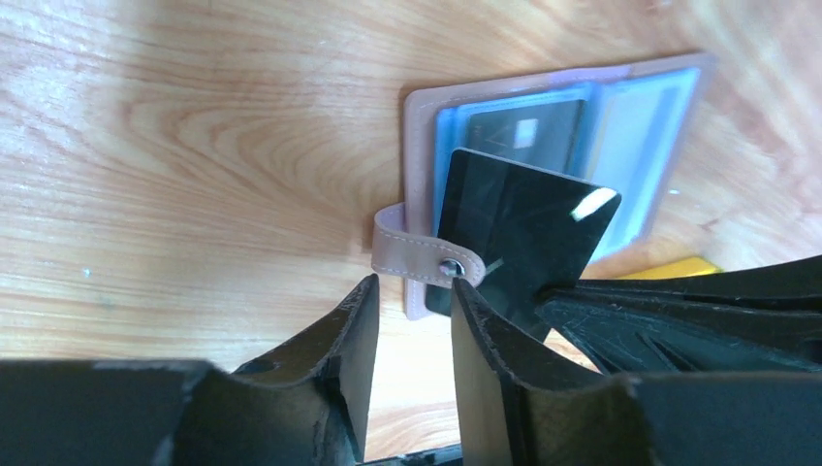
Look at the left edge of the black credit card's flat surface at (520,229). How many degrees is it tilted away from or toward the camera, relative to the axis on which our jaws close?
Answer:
4° toward
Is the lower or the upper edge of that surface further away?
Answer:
Lower
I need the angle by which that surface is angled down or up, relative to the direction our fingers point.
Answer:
24° up
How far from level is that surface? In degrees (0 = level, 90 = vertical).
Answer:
24°
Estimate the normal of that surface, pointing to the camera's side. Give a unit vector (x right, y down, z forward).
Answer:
(0.06, 0.45, -0.89)
